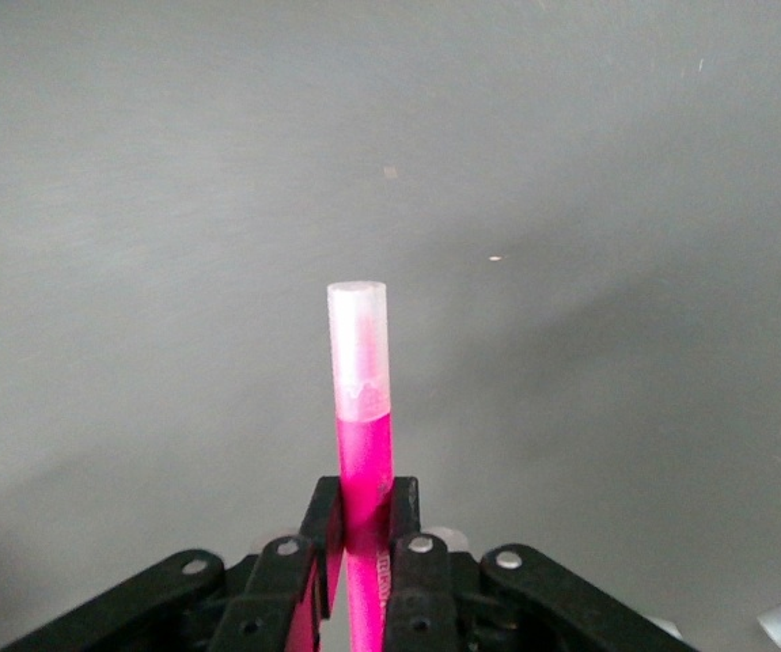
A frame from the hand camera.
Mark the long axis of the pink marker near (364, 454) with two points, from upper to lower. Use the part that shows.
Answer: (356, 282) and (373, 651)
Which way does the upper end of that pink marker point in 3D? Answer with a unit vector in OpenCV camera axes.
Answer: (-0.03, -0.99, -0.16)
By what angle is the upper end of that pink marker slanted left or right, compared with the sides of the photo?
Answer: left by 3°
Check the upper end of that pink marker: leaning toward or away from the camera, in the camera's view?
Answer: toward
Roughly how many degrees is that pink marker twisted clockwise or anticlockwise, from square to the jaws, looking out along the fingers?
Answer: anticlockwise by 1°
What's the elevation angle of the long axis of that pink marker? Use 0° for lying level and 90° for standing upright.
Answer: 4°
